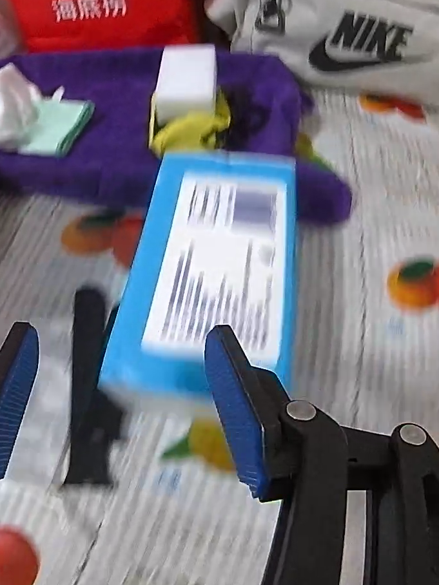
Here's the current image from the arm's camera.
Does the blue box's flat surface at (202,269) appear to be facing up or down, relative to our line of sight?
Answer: up
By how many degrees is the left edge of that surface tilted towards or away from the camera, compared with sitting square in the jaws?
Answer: away by 11°
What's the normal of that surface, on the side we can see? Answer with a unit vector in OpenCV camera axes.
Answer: [0.02, -0.48, -0.87]
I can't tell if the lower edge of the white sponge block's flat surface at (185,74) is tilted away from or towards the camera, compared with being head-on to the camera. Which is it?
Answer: towards
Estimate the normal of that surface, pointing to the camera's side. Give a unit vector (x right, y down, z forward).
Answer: [0.00, -0.35, -0.93]
